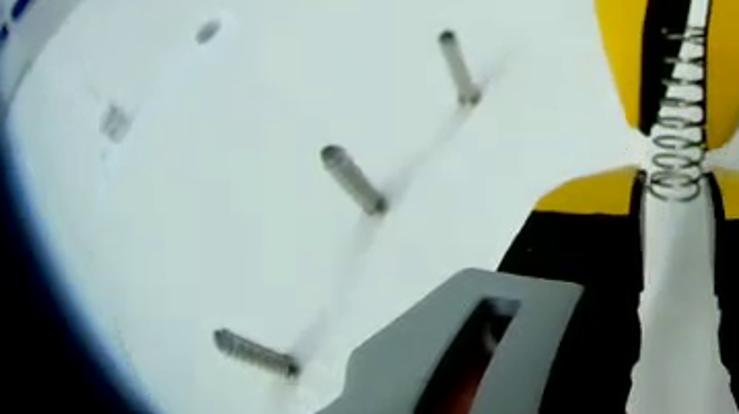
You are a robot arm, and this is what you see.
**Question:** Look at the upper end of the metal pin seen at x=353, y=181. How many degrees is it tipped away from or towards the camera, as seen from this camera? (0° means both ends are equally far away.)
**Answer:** towards by 49 degrees

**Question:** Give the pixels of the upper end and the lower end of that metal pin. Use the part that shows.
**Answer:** x=325, y=147 and x=382, y=212

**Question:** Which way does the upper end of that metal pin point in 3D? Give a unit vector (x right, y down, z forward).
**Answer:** (-0.44, -0.43, -0.79)

